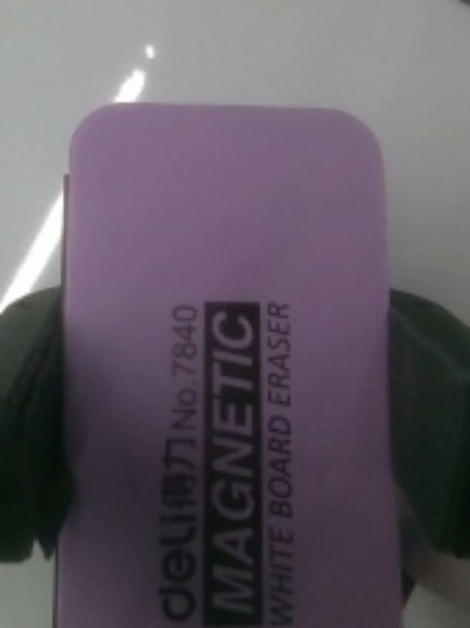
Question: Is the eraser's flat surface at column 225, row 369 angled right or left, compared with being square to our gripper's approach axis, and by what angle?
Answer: right by 1°

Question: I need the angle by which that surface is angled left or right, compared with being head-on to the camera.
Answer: right by 7°

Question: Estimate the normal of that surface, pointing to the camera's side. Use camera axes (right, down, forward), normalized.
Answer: x=0.14, y=-0.10, z=-0.99

